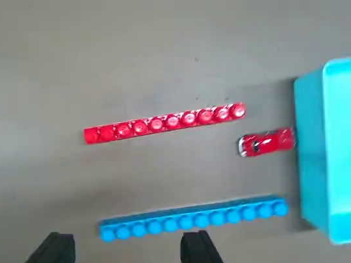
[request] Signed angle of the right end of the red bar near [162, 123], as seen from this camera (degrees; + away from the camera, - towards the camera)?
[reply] 4
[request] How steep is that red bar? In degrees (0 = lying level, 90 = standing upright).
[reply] 0°
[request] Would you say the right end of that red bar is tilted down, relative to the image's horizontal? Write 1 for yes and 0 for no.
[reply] 0
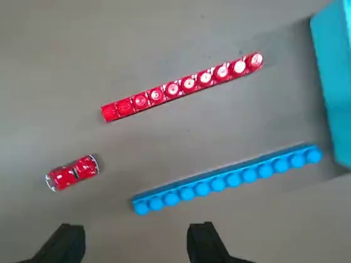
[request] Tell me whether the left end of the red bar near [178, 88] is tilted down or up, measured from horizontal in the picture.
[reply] Down
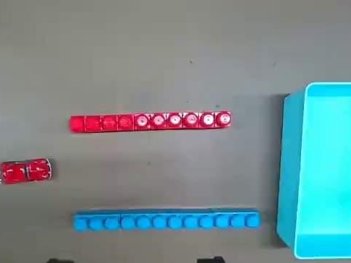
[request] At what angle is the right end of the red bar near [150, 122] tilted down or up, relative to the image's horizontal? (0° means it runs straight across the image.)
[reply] 1° up
